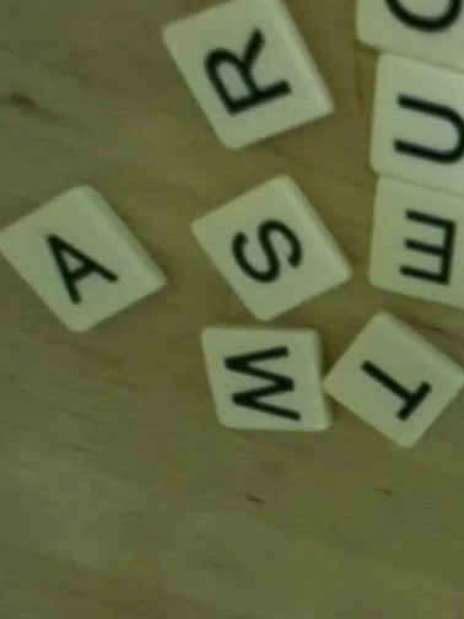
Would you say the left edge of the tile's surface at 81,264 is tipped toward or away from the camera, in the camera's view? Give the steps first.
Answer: Normal (right, down, forward): x=-0.47, y=0.26, z=-0.84
Result: away
